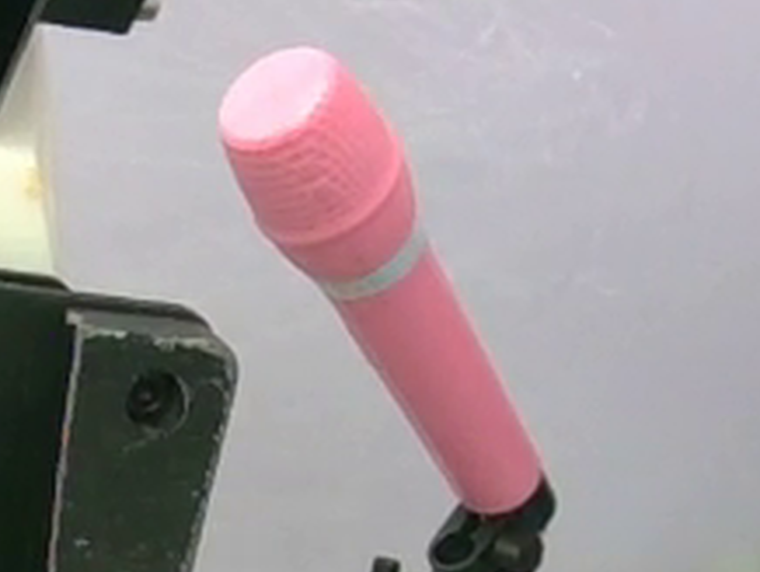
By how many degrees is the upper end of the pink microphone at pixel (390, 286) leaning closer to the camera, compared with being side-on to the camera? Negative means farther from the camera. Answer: 49
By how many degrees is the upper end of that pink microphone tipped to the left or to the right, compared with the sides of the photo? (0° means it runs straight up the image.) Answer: Left by 30°
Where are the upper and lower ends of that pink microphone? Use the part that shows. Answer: (258, 62) and (519, 508)
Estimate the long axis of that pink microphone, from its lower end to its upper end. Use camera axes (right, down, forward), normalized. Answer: (-0.35, -0.58, -0.73)
